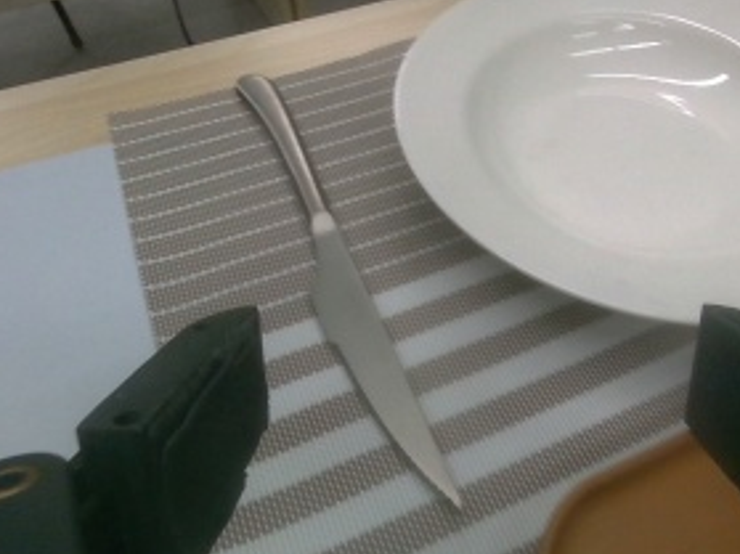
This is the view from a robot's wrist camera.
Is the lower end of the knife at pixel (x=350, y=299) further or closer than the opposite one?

closer

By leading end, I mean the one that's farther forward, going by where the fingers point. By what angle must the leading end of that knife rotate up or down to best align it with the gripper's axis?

turn it 40° down

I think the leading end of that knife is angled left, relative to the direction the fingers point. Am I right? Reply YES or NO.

YES

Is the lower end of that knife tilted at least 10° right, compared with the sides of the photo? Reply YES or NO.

YES

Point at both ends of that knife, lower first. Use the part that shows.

(x=438, y=517) and (x=258, y=71)

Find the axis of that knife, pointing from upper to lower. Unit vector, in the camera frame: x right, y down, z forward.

(0.33, 0.76, -0.56)

